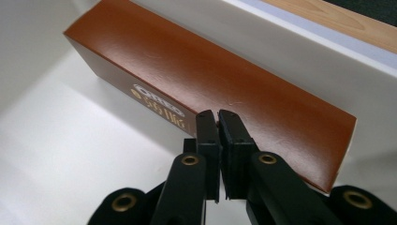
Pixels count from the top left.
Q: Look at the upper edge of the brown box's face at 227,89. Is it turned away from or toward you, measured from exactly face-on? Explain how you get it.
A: Normal (right, down, forward): x=0.00, y=-0.37, z=-0.93
Result: away from me
